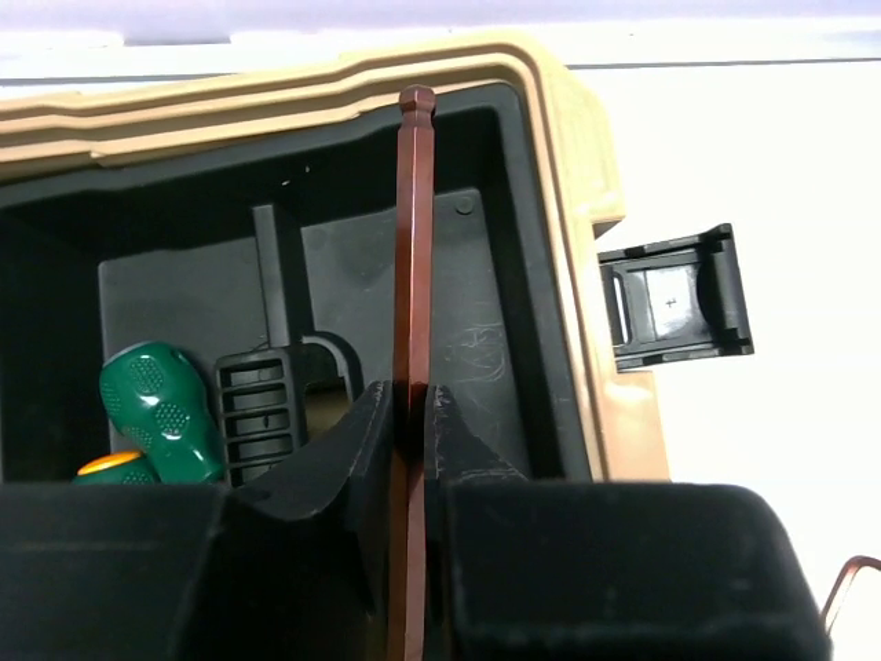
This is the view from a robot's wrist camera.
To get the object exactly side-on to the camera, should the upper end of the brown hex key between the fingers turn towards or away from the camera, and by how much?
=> 0 degrees
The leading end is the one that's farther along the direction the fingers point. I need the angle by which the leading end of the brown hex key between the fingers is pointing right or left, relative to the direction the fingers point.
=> 2 degrees right
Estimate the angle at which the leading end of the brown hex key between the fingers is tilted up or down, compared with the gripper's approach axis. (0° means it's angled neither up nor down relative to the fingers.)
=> 36 degrees up
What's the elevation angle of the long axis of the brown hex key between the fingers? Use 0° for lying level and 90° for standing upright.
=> 2 degrees
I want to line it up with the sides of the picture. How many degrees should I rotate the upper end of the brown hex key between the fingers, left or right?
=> turn it 2 degrees left
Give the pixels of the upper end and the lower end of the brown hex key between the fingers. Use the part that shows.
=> x=420, y=86 and x=402, y=660
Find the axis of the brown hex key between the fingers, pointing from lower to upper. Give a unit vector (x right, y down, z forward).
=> x=0.03, y=-1.00, z=0.07
